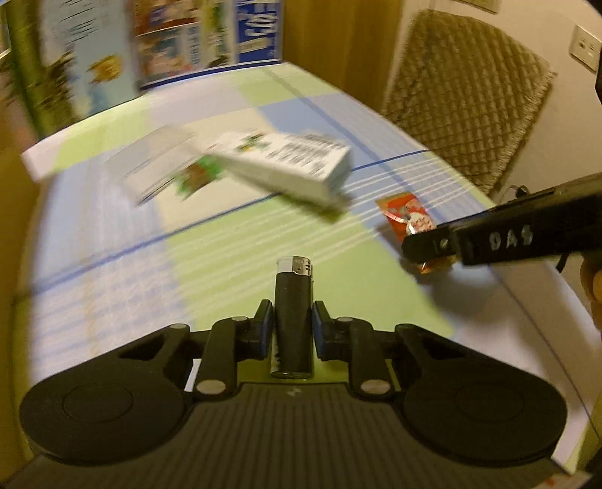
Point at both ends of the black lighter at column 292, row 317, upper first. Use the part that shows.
column 292, row 256 and column 293, row 378
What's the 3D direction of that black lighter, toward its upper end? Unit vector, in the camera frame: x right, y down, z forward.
[-0.03, -0.72, 0.69]
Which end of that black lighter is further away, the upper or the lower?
Upper
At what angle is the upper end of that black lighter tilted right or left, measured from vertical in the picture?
1 degree left
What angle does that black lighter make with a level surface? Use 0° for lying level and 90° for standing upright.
7 degrees
